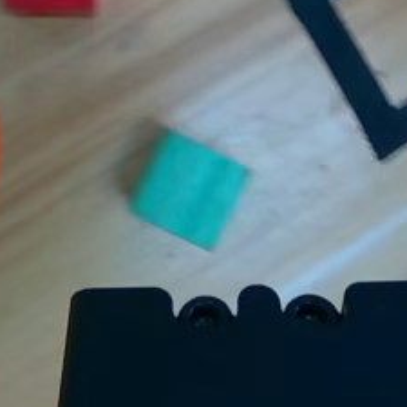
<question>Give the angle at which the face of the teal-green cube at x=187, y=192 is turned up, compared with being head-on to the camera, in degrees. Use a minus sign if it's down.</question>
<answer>-9</answer>
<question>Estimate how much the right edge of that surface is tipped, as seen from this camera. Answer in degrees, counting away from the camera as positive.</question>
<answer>6</answer>
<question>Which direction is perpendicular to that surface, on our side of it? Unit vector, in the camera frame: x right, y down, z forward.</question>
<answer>(0.13, 0.16, -0.98)</answer>
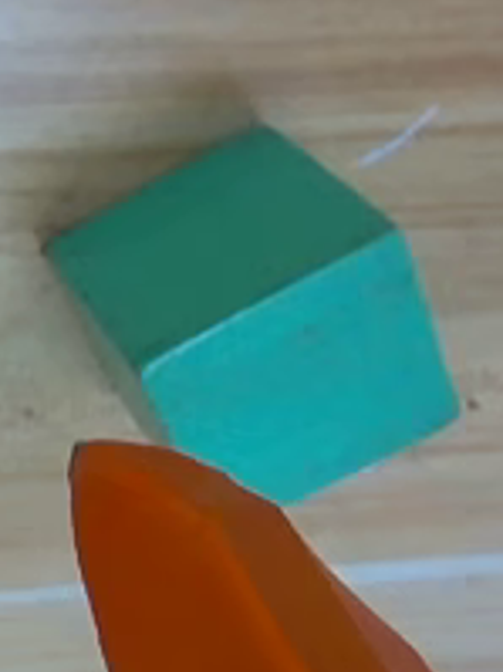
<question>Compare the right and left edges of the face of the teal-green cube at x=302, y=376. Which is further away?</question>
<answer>right</answer>
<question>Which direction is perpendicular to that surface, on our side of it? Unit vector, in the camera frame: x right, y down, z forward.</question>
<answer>(0.43, 0.49, -0.75)</answer>
